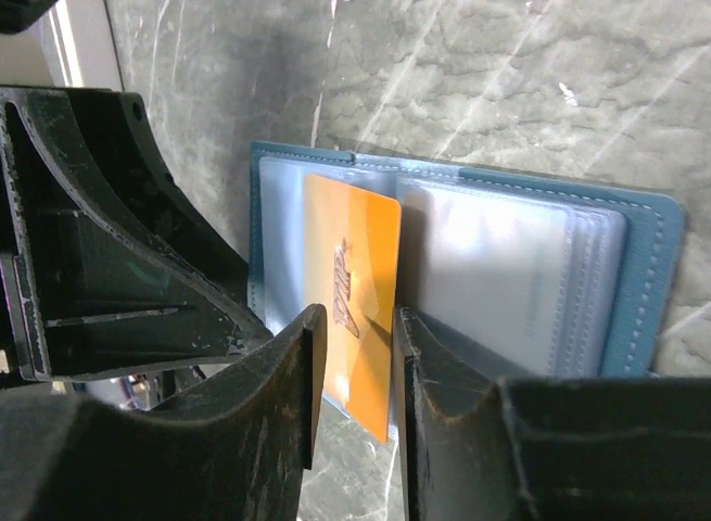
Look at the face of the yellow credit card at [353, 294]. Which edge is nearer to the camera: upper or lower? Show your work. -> Normal (right, down, forward): (-0.78, 0.14, -0.61)
Result: the upper edge
